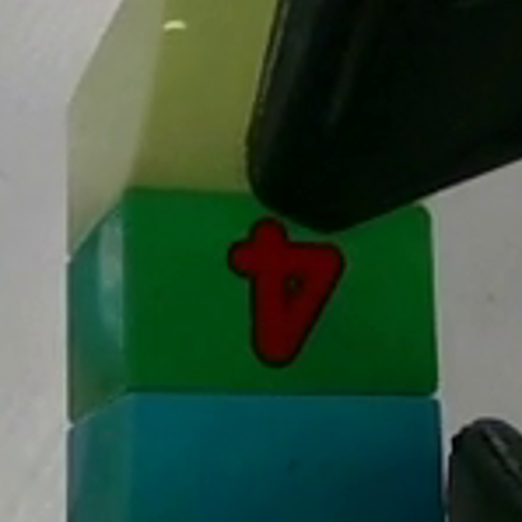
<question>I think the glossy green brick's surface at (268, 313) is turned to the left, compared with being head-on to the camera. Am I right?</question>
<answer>no</answer>
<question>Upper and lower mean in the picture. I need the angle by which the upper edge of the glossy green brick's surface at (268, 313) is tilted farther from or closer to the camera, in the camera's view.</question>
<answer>farther by 4 degrees</answer>
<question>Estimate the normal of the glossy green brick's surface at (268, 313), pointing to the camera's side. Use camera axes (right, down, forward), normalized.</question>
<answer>[0.24, -0.11, -0.96]</answer>
